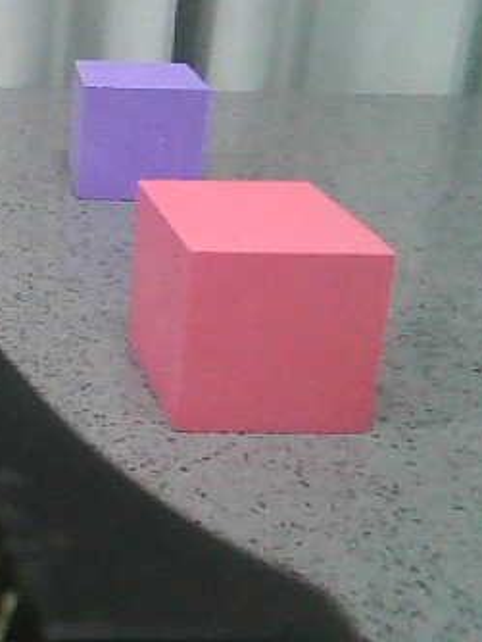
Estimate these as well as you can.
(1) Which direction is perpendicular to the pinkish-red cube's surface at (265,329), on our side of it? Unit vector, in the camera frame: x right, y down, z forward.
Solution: (0.29, 0.47, -0.83)
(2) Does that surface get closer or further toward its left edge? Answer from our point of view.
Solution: closer
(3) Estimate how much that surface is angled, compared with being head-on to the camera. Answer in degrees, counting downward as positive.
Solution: 30
